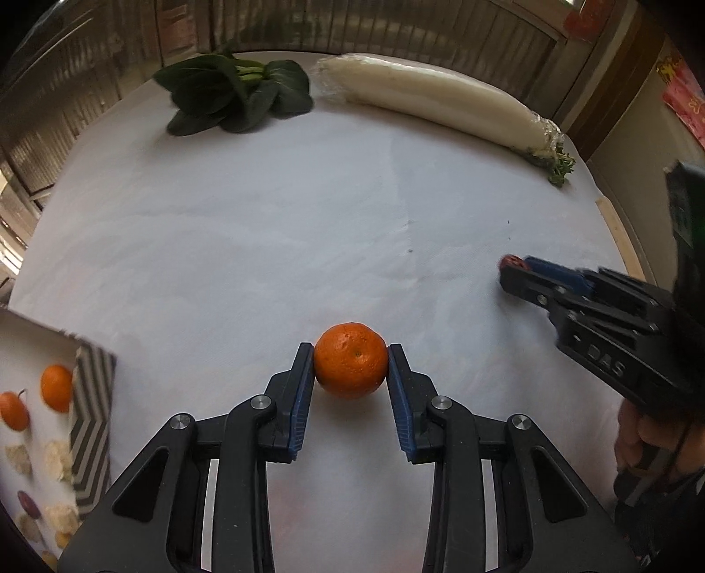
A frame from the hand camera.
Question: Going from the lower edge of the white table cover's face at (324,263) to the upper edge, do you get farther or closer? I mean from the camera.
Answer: Farther.

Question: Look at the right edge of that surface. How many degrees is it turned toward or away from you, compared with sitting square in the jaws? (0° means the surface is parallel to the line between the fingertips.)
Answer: Away from me by 7°.

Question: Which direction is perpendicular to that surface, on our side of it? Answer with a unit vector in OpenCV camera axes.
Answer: [0.15, -0.41, -0.90]

